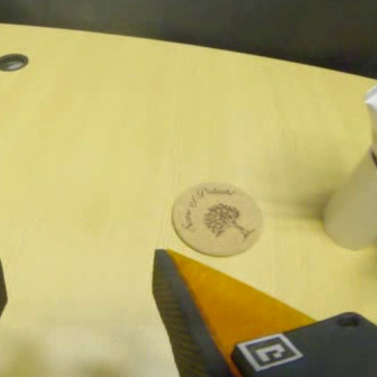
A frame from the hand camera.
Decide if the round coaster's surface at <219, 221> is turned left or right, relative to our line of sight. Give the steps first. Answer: Normal (right, down, forward): [0.22, -0.55, -0.80]
Result: right
